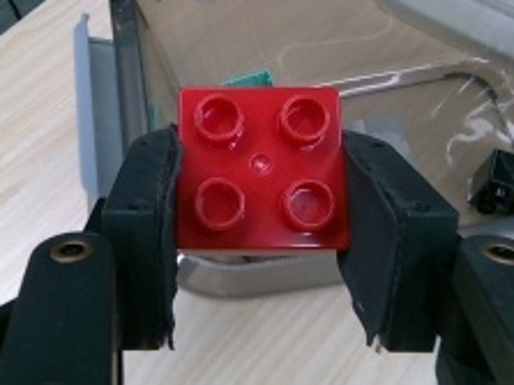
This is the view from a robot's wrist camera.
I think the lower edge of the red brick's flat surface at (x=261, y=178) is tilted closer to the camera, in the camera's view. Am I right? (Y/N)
Y
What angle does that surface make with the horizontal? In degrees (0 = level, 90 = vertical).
12°
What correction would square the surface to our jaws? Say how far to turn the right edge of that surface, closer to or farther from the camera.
0°
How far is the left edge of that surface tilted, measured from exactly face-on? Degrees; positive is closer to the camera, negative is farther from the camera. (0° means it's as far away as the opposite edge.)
6
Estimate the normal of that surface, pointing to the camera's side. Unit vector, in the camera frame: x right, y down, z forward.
x=0.09, y=-0.20, z=-0.98
